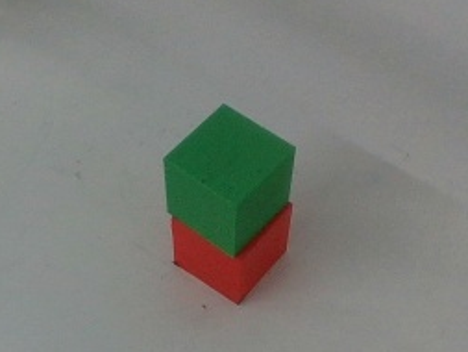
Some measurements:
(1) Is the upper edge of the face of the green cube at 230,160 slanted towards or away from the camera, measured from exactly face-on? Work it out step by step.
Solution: Normal (right, down, forward): [0.00, -0.60, -0.80]
Result: away
